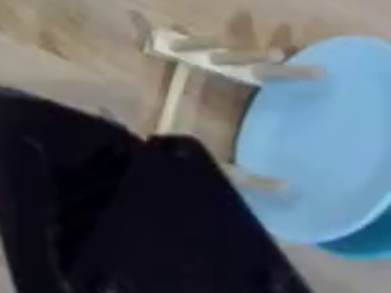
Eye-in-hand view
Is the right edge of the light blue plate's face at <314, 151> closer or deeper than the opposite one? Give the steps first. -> Normal (right, down, forward): [-0.62, -0.27, -0.74]
Result: closer
